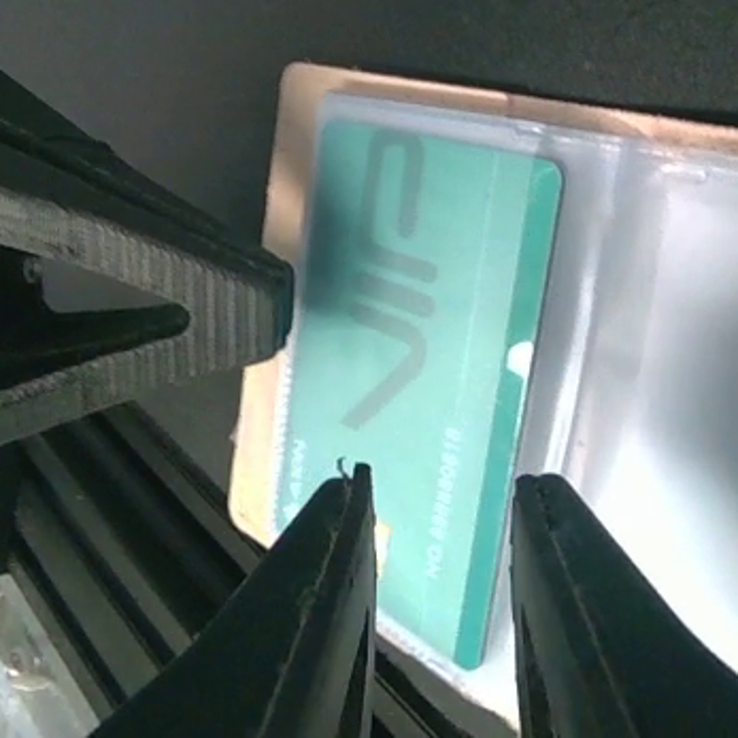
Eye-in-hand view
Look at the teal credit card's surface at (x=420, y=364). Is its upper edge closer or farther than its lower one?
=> Closer
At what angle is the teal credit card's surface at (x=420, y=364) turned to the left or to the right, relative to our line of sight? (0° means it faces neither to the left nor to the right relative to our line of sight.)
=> Left by 44°
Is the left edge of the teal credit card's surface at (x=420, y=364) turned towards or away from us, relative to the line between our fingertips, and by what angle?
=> Away by 42°
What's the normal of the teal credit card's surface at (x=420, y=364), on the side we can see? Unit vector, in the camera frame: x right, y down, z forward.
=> (-0.72, 0.15, -0.67)
